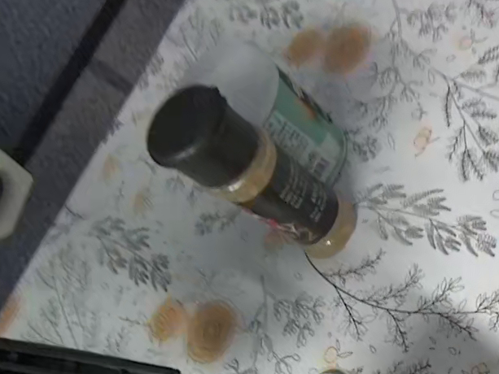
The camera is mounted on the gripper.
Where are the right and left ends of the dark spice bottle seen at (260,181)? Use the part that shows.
(347,240) and (157,110)

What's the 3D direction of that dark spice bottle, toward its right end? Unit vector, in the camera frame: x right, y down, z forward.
(0.71, 0.47, 0.52)

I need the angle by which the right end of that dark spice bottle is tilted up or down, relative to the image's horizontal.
34 degrees down

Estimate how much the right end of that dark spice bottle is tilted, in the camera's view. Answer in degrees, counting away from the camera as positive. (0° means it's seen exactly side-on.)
33

